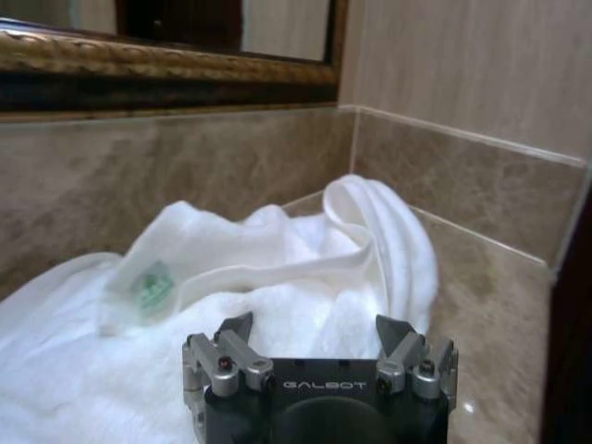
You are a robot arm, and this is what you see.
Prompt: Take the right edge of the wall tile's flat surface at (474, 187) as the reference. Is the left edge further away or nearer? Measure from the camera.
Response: Further away.

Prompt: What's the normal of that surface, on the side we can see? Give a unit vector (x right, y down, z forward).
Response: (-0.64, 0.16, -0.75)

